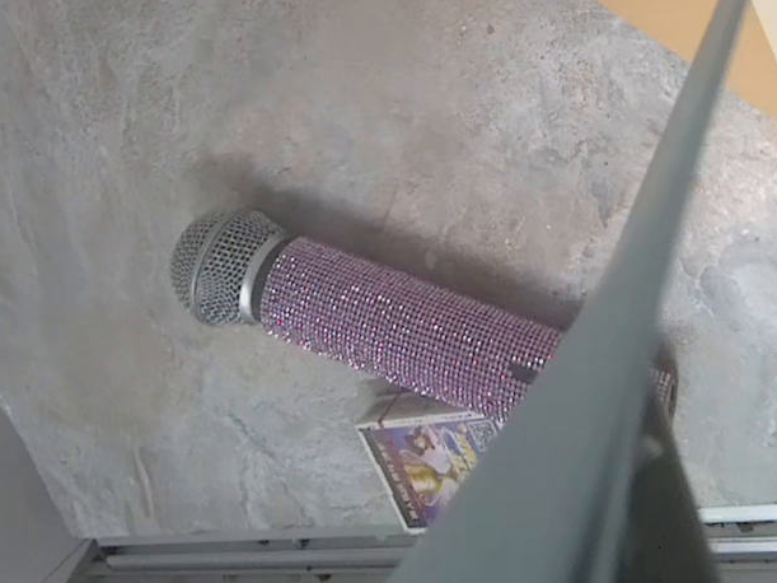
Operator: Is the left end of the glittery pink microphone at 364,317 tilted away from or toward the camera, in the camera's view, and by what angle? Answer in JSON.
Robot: {"direction": "away", "degrees": 27}
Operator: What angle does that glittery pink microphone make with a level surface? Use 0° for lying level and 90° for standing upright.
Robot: 2°.
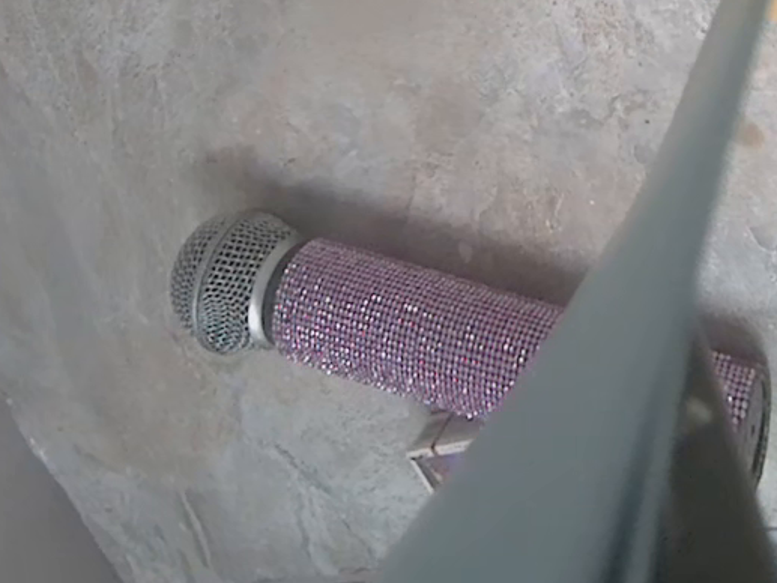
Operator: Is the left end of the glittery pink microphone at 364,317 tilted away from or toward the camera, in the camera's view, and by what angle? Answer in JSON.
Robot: {"direction": "away", "degrees": 33}
